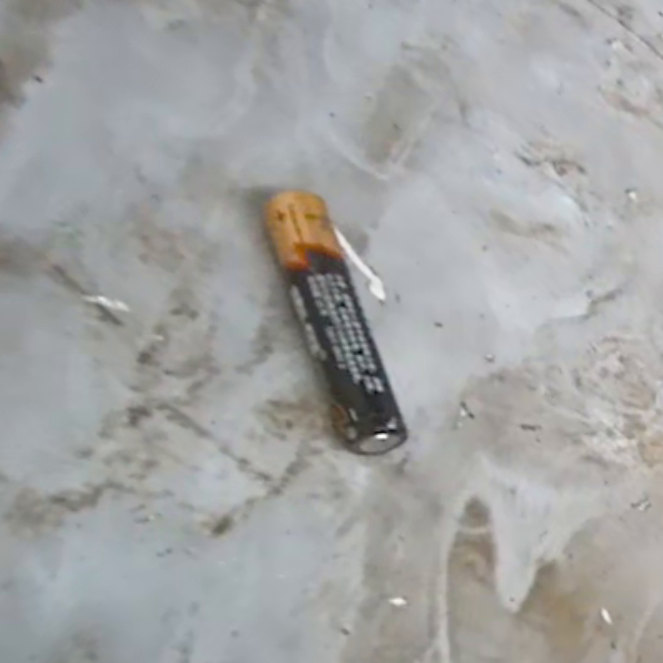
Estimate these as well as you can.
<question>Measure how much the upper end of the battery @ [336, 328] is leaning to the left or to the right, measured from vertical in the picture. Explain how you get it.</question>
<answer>Ends: upper [285, 192]; lower [382, 453]
Result: Left by 20°</answer>
